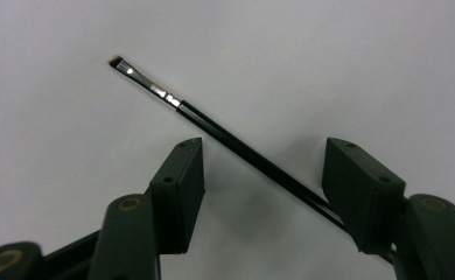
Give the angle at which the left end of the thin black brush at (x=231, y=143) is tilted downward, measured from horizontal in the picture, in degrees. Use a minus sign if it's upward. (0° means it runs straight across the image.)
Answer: -35
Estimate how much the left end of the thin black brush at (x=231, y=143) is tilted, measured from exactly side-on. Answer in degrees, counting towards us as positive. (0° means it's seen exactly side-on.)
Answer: -1
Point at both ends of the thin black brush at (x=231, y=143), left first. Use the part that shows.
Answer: (x=111, y=57) and (x=348, y=225)
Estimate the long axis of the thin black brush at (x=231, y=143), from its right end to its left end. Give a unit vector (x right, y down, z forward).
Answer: [-0.82, -0.58, 0.03]
